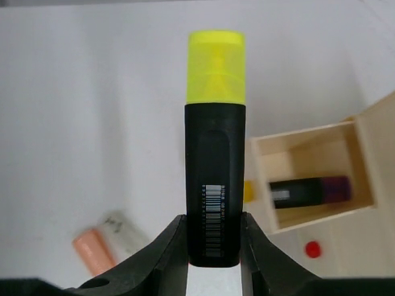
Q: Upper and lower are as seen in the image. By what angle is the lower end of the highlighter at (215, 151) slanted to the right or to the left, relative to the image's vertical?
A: to the left by 1 deg
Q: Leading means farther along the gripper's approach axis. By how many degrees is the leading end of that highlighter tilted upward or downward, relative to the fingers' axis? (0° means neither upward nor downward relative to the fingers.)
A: upward by 43 deg
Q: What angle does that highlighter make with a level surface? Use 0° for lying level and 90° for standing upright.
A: 14 deg
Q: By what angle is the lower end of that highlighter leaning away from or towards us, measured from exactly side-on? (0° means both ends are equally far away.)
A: towards us by 3 deg
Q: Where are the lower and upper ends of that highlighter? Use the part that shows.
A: (213, 266) and (217, 30)
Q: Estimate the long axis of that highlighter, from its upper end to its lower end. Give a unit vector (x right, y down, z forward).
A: (-0.02, 1.00, -0.05)
